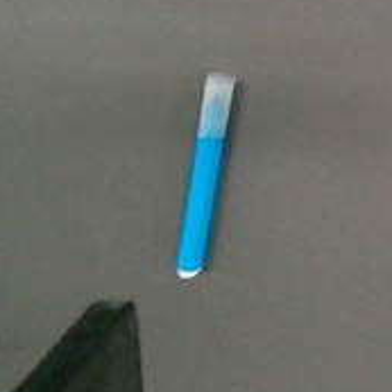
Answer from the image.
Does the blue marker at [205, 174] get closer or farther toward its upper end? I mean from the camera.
Closer.
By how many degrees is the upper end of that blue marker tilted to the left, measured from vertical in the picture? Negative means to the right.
-9
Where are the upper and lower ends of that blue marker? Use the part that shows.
[221, 74] and [189, 278]
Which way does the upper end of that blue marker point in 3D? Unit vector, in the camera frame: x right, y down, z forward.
x=0.11, y=-0.86, z=-0.50
